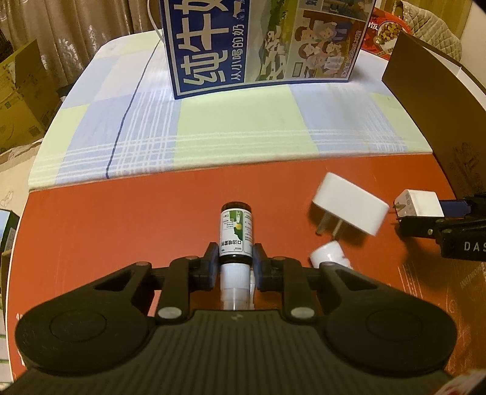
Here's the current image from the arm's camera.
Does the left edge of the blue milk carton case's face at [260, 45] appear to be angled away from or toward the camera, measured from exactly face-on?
Toward the camera
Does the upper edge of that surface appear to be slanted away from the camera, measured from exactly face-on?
No
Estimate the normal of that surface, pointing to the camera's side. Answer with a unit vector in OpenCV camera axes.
(0.31, 0.84, -0.45)
